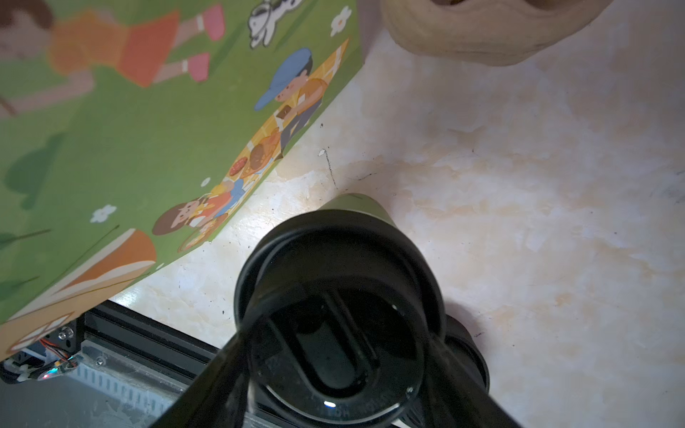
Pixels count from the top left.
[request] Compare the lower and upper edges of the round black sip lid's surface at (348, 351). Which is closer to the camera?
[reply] Upper
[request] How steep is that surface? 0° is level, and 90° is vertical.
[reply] 5 deg
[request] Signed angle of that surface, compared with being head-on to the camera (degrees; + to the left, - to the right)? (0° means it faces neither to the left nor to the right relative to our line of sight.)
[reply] 1
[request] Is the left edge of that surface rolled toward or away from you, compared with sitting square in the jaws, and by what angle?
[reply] 4 deg away
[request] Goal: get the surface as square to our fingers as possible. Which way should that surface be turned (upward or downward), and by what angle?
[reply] Turn it 14 deg down
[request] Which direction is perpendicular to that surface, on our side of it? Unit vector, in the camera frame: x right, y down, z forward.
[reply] (-0.03, 0.26, -0.96)
